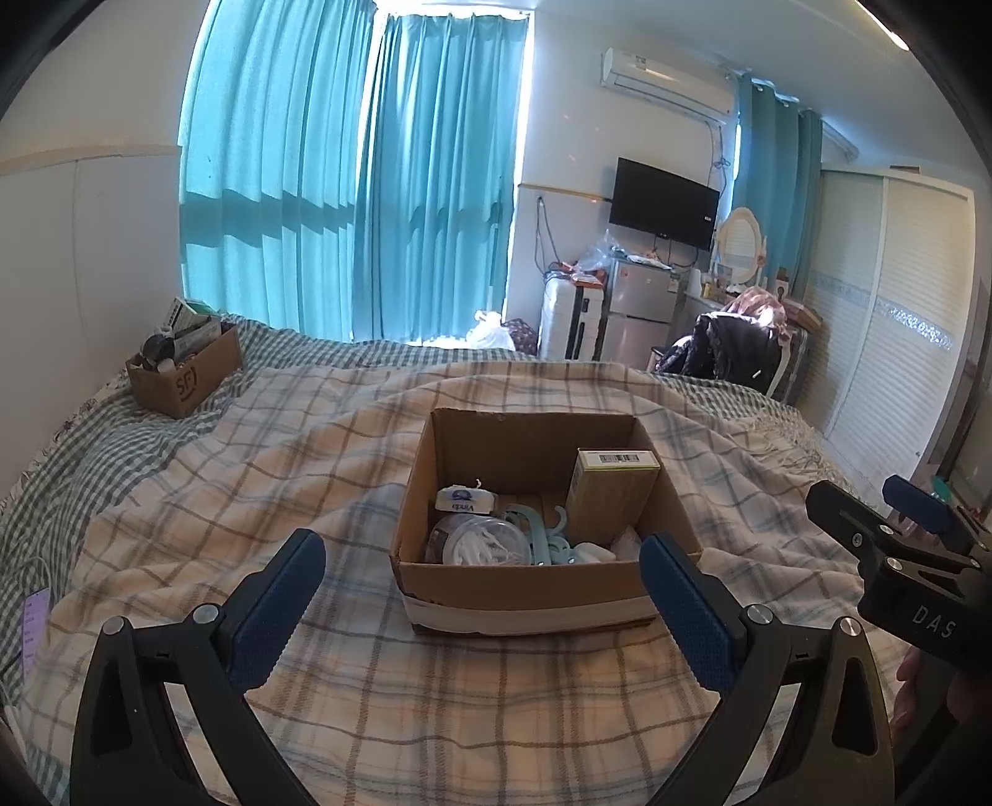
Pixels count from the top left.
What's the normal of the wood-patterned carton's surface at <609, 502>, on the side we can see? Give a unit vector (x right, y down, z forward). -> (0.07, 0.47, -0.88)
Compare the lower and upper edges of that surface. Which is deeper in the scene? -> Lower
